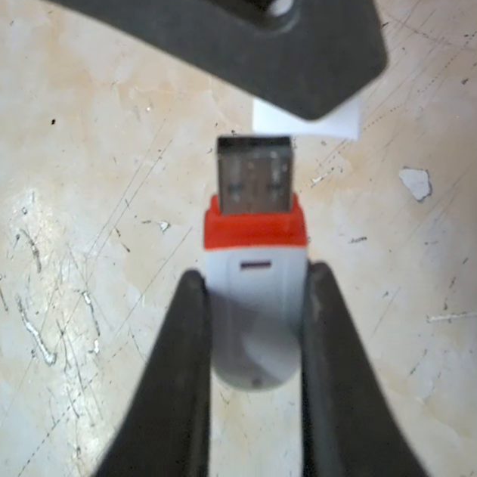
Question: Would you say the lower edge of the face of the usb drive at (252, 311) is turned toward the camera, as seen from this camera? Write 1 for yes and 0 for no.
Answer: 0

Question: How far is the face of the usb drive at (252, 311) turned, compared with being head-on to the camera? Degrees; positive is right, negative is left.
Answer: 4

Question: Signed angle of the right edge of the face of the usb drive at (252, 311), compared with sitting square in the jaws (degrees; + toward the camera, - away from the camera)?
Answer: -3

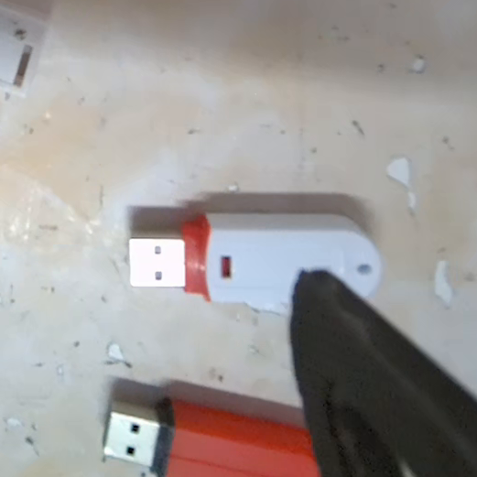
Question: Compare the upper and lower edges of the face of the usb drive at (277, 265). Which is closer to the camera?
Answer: the upper edge

